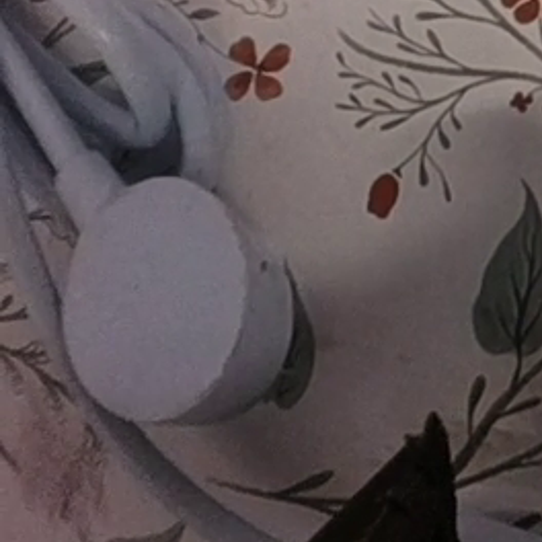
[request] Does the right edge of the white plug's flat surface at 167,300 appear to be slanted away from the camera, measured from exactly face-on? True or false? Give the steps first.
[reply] Normal (right, down, forward): (-0.45, -0.17, -0.87)
Result: false
